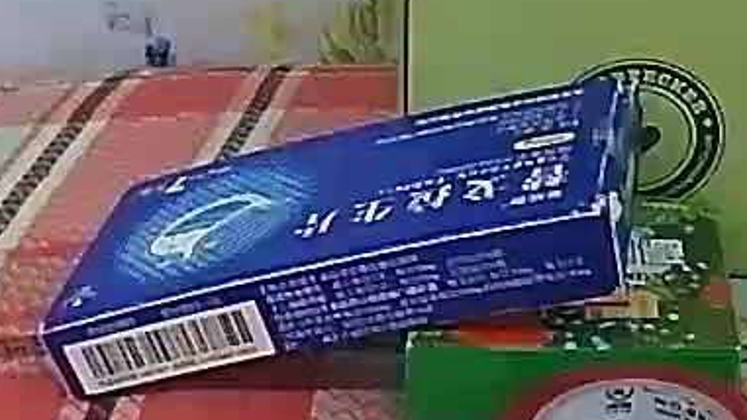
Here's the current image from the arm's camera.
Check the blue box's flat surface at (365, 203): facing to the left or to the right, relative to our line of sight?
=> to the left
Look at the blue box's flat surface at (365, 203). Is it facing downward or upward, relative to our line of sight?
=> upward
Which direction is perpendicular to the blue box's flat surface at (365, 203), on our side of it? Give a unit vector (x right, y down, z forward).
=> (-0.31, -0.85, -0.44)
